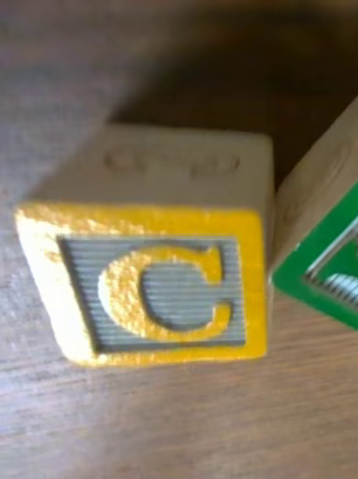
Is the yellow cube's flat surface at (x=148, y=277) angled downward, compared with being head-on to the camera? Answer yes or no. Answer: Yes
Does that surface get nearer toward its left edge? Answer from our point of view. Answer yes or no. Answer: No
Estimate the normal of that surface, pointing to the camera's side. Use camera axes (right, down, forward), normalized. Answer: [-0.22, 0.53, -0.82]
